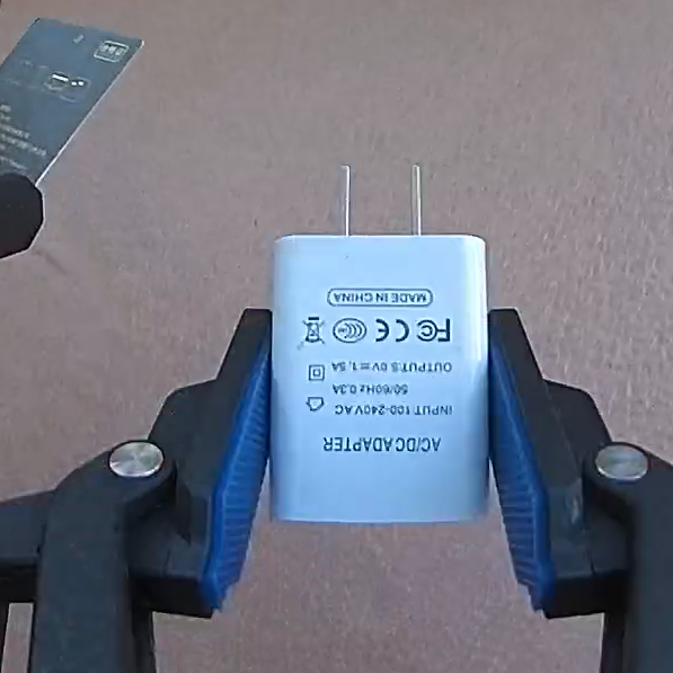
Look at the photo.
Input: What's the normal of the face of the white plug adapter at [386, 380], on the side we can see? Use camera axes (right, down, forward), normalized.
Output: x=-0.06, y=-0.18, z=-0.98
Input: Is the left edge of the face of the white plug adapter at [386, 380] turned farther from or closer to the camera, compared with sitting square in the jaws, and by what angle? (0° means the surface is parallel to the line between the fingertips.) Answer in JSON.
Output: {"direction": "none", "degrees": 0}
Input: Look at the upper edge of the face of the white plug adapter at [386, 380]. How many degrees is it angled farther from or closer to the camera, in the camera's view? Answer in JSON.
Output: {"direction": "farther", "degrees": 6}
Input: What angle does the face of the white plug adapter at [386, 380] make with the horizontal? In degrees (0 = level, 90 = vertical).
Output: 17 deg
